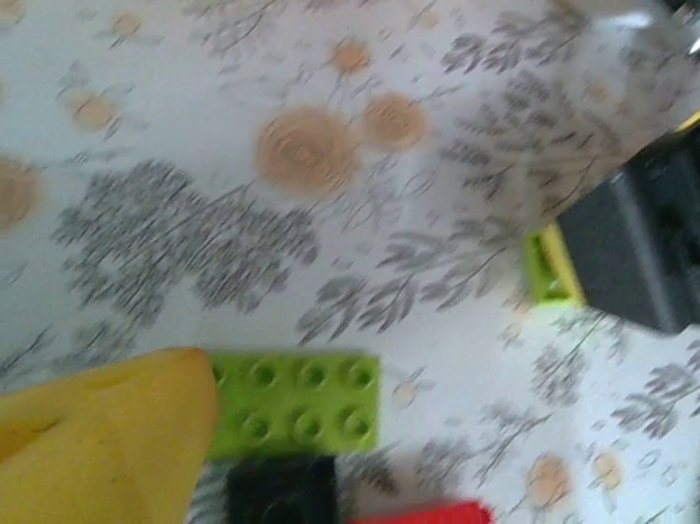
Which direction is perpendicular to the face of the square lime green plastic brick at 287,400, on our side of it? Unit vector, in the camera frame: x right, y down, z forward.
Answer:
(0.18, -0.30, -0.94)
